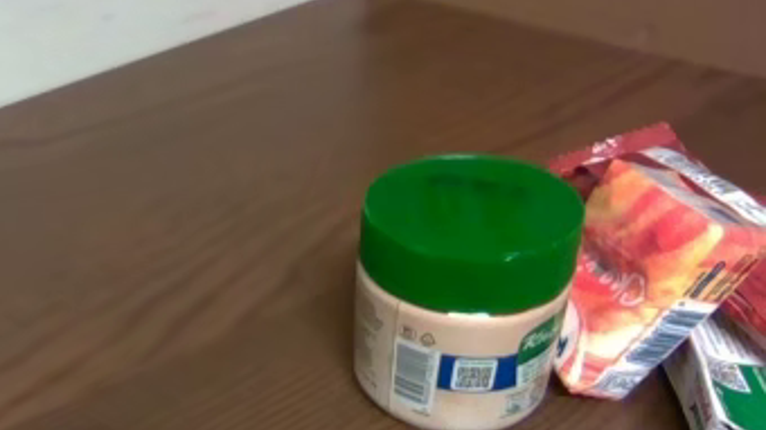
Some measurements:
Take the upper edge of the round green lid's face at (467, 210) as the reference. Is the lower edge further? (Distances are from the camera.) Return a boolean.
false
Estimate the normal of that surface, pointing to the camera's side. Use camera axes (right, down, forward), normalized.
[0.06, -0.81, -0.59]
